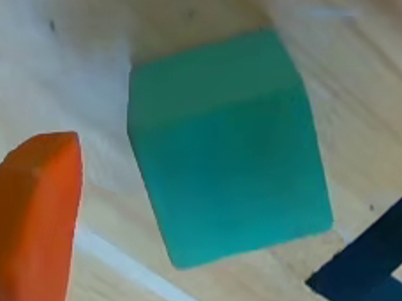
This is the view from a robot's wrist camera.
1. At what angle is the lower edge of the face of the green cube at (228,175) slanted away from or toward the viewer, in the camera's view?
29° away
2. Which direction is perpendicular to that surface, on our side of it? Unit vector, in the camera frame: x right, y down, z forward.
(0.08, 0.46, -0.89)
